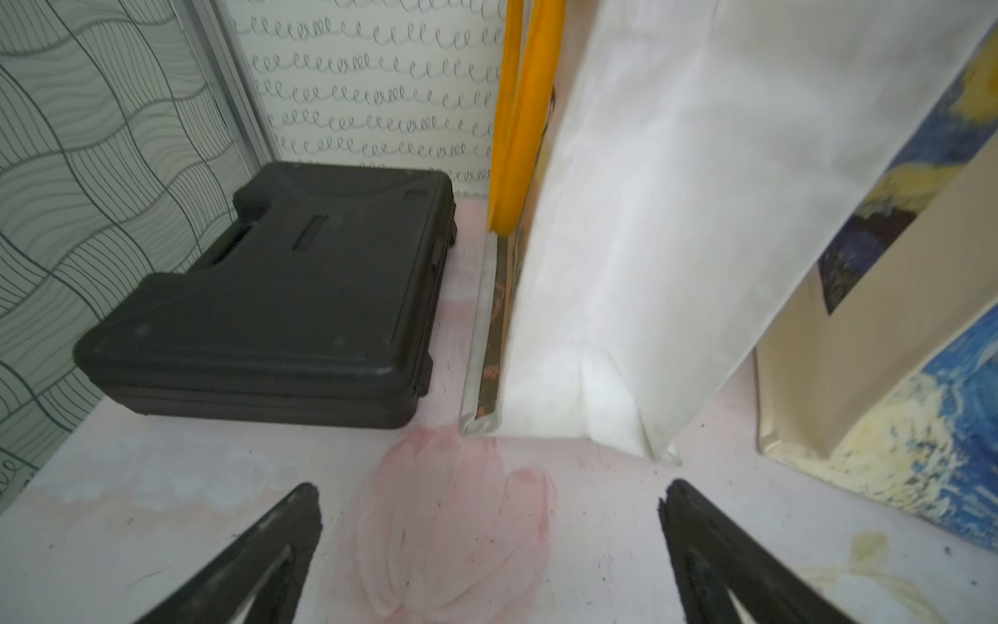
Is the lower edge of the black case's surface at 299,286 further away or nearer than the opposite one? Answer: Nearer
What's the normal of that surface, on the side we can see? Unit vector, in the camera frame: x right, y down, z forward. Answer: (0.04, -0.69, -0.72)
